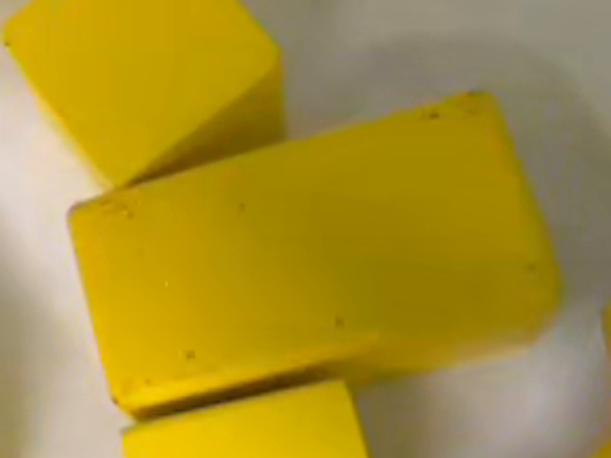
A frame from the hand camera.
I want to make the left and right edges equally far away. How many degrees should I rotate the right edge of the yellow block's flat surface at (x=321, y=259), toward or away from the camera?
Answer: Turn it 1 degree toward the camera
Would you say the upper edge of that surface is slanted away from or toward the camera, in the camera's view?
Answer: Away from the camera
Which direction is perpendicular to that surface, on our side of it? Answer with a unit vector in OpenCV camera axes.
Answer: x=0.00, y=-0.25, z=-0.97
